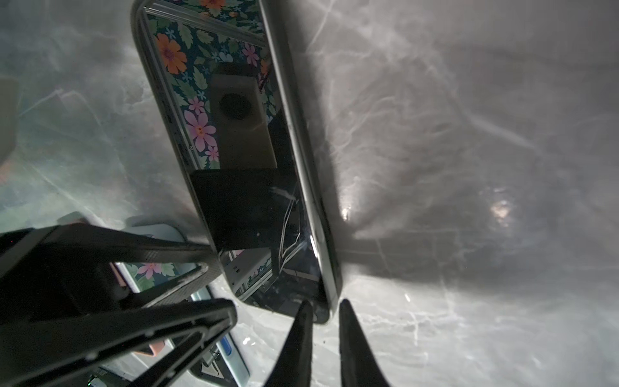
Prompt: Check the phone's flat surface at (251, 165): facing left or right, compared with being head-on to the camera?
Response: Left.

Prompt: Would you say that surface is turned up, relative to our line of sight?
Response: No.

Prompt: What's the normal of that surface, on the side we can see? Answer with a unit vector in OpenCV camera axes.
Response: (-0.38, 0.34, -0.86)

